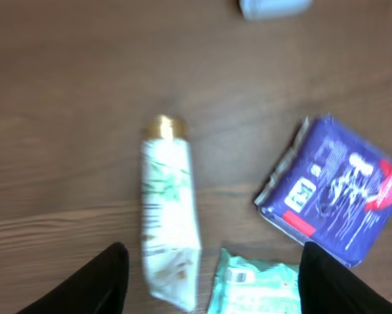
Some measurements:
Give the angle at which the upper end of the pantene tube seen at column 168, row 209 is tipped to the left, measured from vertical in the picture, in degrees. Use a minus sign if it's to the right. 2
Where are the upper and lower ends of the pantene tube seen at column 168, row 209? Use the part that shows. column 165, row 115 and column 173, row 313
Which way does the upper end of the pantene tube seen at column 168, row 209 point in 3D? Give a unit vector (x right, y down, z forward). (-0.05, -1.00, 0.07)
